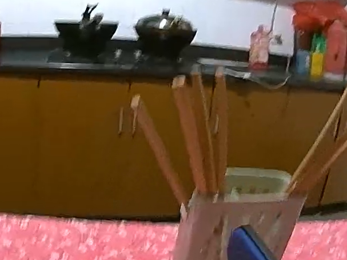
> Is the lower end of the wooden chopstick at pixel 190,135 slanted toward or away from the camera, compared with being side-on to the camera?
away
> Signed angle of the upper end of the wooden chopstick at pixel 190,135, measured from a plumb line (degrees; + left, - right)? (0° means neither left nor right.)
17
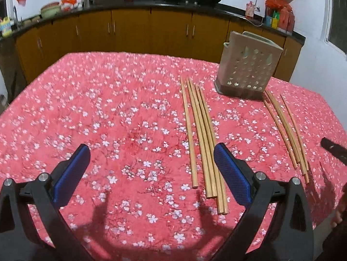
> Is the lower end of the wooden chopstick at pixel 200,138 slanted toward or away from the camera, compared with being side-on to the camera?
toward
